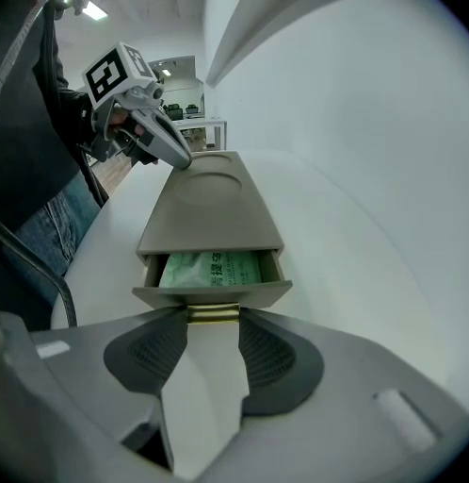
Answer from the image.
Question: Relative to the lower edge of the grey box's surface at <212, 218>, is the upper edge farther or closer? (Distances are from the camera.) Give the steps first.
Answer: Normal (right, down, forward): [0.07, -0.64, -0.77]
Result: farther

